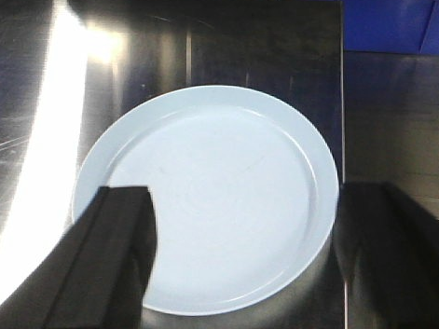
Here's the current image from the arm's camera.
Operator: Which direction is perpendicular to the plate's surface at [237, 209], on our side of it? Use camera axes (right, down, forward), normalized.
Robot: [-0.11, -0.59, -0.80]
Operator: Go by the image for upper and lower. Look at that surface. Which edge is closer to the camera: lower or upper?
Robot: lower
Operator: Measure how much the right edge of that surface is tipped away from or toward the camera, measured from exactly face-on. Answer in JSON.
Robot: {"direction": "toward", "degrees": 5}
